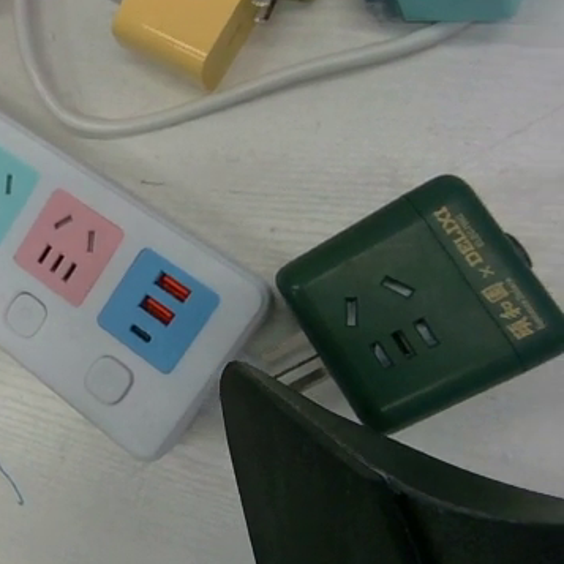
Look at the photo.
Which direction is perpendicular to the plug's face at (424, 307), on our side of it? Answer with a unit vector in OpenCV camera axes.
[-0.11, -0.06, -0.99]
